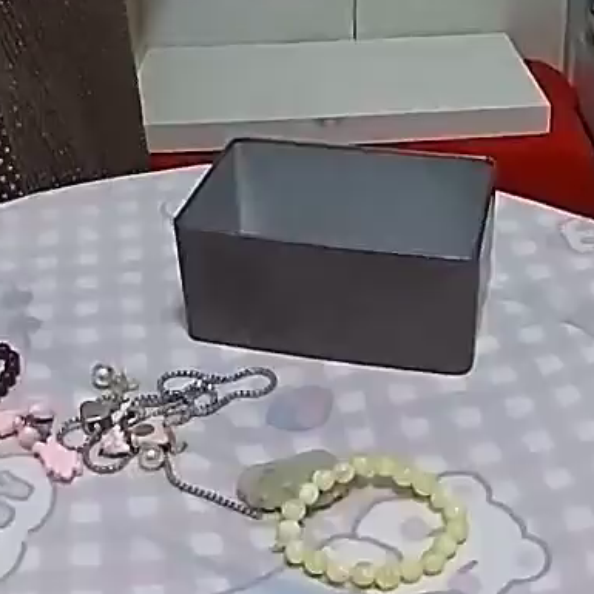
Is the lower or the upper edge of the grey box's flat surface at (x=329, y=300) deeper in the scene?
Lower
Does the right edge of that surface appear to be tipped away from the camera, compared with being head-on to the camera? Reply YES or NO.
NO
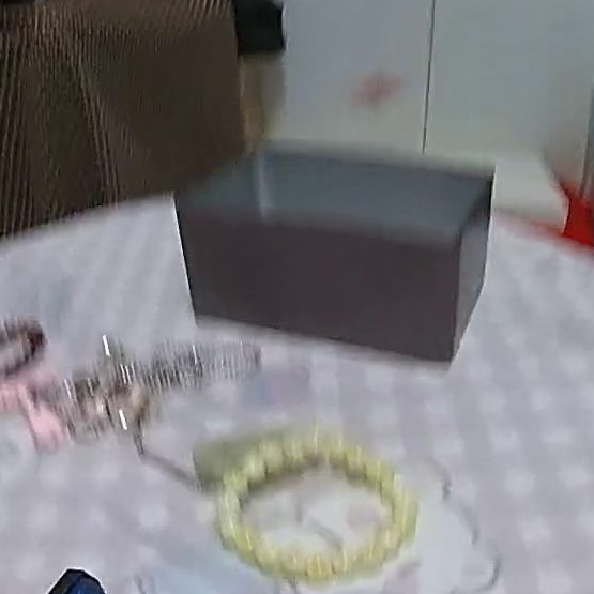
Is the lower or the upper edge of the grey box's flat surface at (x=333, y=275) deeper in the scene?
Lower
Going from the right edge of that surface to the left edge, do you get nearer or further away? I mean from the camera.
Further away
